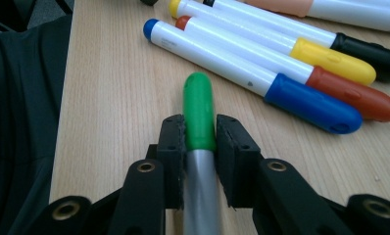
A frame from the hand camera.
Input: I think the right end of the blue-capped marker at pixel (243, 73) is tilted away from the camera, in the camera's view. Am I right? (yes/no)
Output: no
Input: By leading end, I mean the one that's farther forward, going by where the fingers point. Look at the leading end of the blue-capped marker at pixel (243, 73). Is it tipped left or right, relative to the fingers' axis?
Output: left
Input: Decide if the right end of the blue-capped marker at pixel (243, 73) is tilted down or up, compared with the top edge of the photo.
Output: down
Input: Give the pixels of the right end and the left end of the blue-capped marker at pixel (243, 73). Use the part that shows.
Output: (358, 127) and (144, 26)
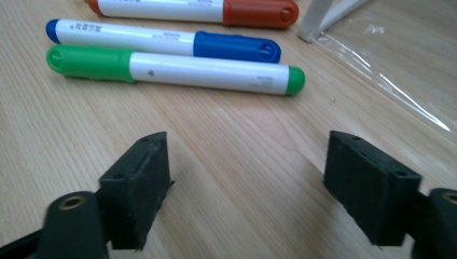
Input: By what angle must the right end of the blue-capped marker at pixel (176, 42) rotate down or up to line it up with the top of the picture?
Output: turn it 6 deg up
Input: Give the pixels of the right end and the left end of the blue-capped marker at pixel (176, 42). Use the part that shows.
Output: (280, 53) and (46, 29)
